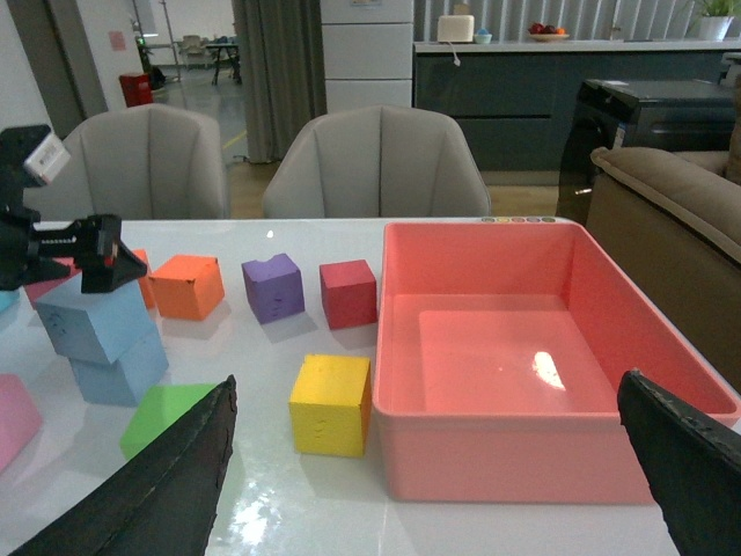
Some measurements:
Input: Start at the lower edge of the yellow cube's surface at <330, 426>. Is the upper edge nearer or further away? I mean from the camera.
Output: nearer
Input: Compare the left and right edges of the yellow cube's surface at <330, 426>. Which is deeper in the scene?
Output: the left edge
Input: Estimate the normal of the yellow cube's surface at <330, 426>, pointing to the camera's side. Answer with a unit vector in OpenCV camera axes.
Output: [-0.13, 0.49, -0.86]
